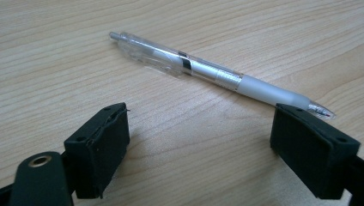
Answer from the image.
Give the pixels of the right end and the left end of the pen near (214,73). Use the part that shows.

(335,114) and (108,39)

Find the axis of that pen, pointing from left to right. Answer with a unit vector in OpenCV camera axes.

(0.91, 0.35, -0.21)

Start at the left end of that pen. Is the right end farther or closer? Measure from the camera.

Closer.

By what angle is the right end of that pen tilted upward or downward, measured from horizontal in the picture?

Down by 18 degrees.

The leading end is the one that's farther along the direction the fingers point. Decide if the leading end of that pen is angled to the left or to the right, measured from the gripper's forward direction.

Left.

